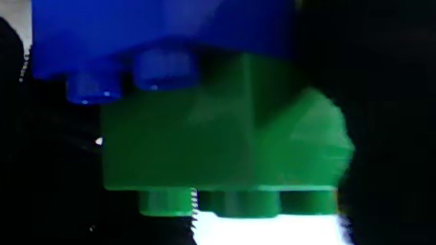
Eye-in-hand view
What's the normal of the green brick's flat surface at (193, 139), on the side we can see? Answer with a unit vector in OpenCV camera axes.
(-0.46, 0.04, -0.89)

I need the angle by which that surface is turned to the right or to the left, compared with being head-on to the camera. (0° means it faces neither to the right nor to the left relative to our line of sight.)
30 deg to the left

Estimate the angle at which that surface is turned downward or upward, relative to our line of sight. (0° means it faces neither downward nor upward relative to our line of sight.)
4 deg downward

